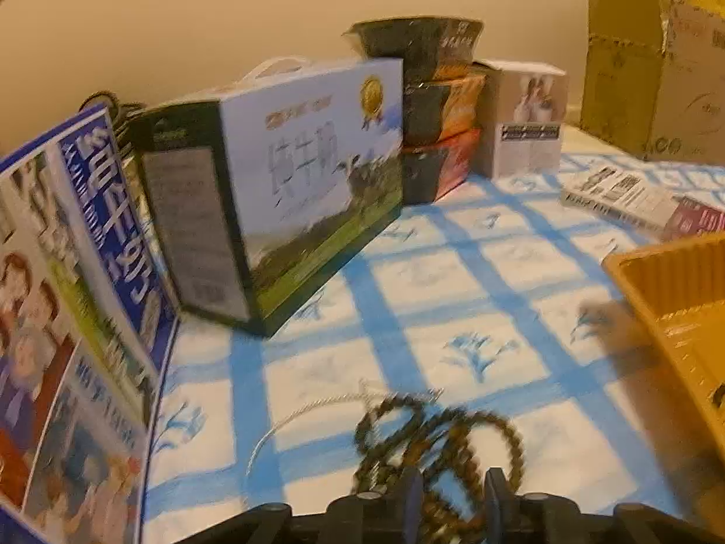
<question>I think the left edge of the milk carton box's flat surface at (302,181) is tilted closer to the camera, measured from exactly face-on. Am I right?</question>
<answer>yes</answer>
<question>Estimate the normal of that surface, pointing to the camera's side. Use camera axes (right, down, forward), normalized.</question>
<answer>x=0.87, y=0.18, z=-0.46</answer>
